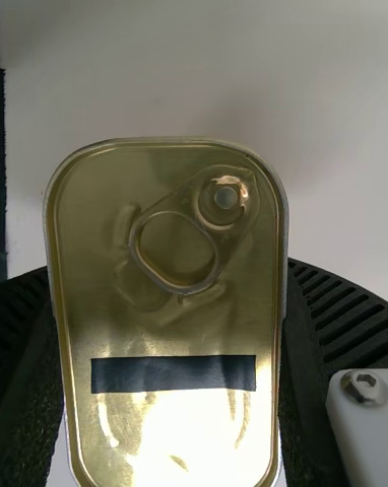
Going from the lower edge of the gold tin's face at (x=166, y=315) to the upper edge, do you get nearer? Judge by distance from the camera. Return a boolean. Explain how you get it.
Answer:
Normal (right, down, forward): (-0.01, 0.14, -0.99)
Result: True
